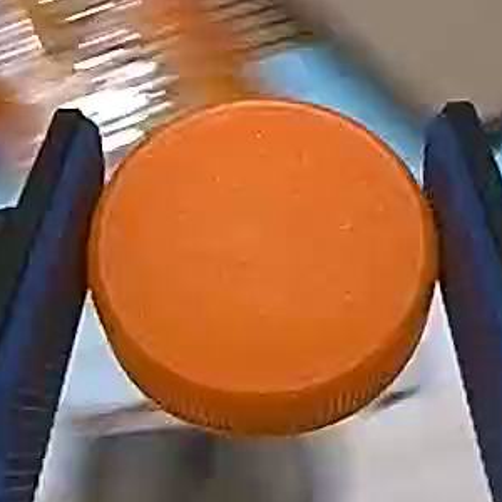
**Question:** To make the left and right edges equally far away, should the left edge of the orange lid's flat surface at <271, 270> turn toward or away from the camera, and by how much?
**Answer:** turn it toward the camera by 1°

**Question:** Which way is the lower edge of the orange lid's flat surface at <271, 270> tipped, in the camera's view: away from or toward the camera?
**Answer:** toward the camera

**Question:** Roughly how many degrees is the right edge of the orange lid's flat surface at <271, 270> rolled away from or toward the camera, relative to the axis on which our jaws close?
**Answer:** toward the camera by 2°

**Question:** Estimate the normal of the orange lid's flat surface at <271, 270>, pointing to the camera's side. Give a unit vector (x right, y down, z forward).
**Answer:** [-0.03, -0.36, -0.93]

